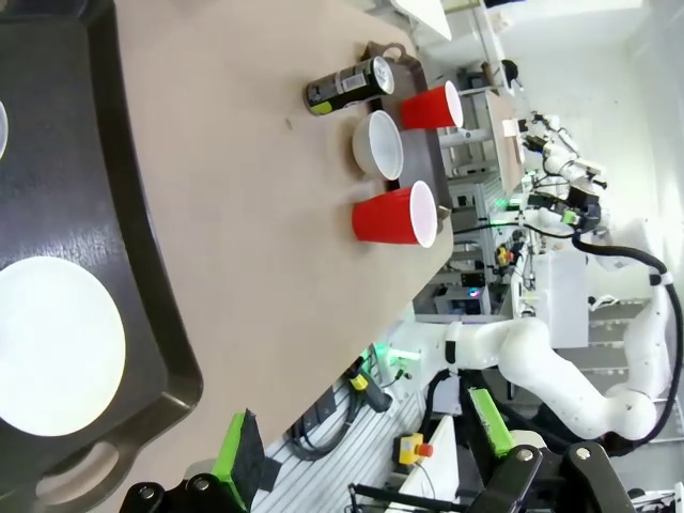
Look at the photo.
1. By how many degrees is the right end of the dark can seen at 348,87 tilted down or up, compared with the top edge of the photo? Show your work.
Ends: right 392,72; left 305,104
Result: 20 degrees up.
